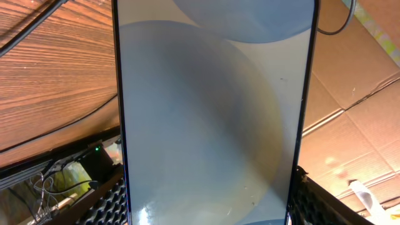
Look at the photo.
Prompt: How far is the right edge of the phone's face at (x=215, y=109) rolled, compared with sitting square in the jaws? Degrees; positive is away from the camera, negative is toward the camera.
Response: -1

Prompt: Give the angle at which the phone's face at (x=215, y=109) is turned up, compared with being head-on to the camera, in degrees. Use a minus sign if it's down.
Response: -12

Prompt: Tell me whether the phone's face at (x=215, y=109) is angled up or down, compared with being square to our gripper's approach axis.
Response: up

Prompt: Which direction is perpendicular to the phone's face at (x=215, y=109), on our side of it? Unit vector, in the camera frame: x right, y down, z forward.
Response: (-0.02, 0.21, -0.98)

